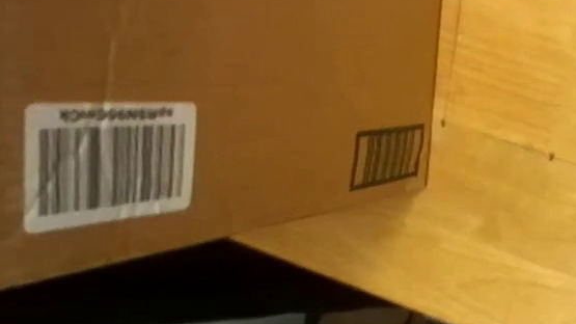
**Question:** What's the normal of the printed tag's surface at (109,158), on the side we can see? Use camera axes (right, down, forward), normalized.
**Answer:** x=0.76, y=0.22, z=-0.61

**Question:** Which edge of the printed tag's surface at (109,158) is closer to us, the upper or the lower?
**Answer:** The upper edge.

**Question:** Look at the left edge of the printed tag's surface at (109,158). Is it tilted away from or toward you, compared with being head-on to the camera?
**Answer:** Toward me.

